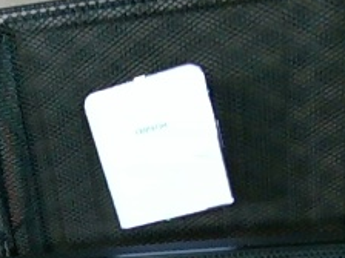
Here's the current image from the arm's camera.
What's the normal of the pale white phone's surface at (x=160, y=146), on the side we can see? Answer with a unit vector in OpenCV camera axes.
[-0.07, 0.12, -0.99]
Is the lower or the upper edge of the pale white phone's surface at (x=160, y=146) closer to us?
The upper edge
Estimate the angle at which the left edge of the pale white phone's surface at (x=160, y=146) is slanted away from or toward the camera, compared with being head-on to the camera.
5 deg away from the camera
